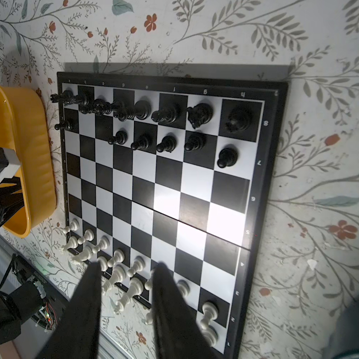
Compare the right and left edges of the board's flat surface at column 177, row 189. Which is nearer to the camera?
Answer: right
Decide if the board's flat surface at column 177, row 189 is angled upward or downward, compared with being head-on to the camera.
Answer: down
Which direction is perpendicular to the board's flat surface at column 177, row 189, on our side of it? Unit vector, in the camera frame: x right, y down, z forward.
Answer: [-0.44, 0.33, -0.83]
